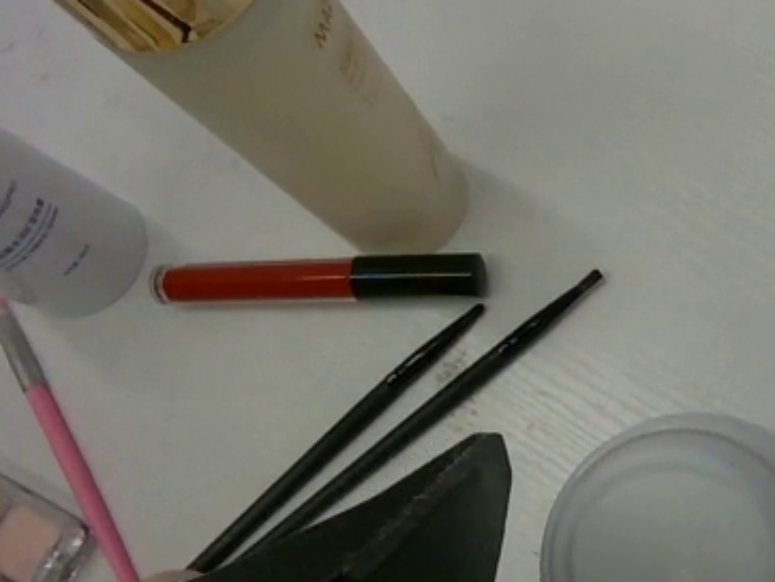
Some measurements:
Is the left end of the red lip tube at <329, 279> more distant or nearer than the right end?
more distant
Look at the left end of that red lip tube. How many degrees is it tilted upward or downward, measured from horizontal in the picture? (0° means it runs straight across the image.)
downward by 2 degrees
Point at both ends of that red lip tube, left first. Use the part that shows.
<151, 287> and <486, 273>
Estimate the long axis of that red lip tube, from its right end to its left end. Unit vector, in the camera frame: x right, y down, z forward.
[-0.91, 0.04, 0.42]
